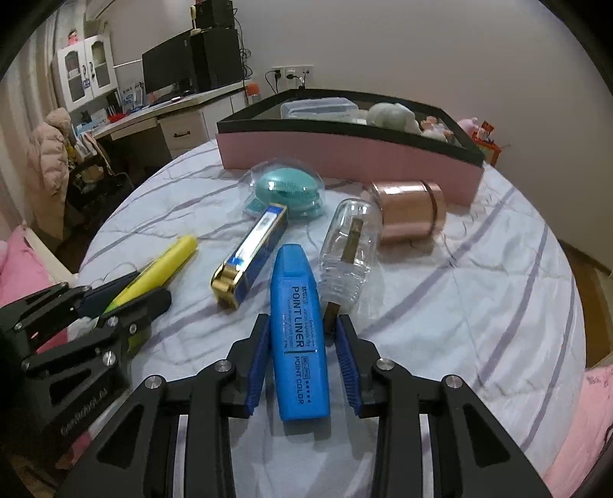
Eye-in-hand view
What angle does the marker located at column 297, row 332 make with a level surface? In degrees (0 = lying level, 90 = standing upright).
2 degrees
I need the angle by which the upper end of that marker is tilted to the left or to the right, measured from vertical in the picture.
4 degrees left
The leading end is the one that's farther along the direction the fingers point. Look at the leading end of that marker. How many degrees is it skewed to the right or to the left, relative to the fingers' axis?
5 degrees left
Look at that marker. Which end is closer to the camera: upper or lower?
Lower
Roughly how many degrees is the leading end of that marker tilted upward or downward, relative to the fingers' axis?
36 degrees up
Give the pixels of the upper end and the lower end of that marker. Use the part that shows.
column 291, row 243 and column 303, row 421
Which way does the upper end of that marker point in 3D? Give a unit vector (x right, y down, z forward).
[-0.08, -0.74, 0.67]
